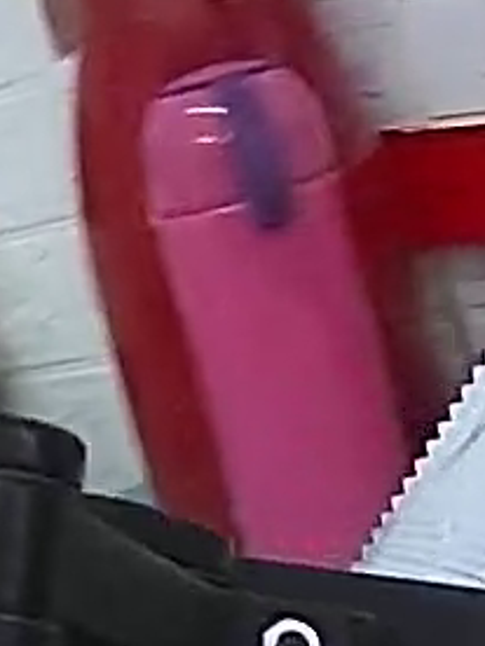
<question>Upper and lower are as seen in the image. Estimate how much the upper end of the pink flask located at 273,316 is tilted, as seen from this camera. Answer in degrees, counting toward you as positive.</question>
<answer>12</answer>
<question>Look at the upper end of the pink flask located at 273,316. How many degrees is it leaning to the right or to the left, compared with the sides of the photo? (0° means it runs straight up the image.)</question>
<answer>To the left by 12°</answer>
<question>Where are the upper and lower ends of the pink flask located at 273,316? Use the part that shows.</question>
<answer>221,64 and 332,566</answer>
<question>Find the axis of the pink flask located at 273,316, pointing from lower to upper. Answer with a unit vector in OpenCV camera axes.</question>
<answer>(-0.22, -0.95, -0.21)</answer>
